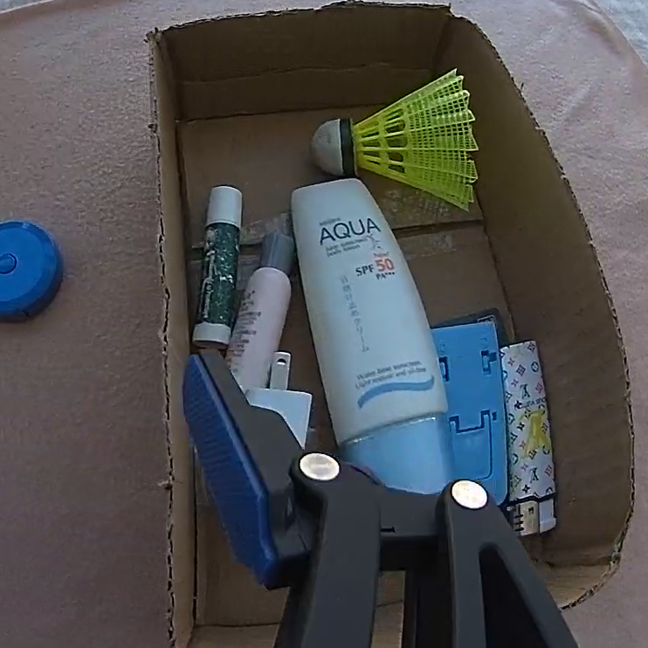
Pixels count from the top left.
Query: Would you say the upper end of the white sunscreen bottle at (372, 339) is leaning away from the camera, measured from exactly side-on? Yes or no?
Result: Yes
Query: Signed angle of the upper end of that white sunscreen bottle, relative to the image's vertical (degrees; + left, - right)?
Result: 15
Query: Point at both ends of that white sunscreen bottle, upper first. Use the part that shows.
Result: (318, 180) and (407, 502)
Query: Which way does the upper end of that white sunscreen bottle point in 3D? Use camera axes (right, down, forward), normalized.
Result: [-0.25, -0.88, 0.40]
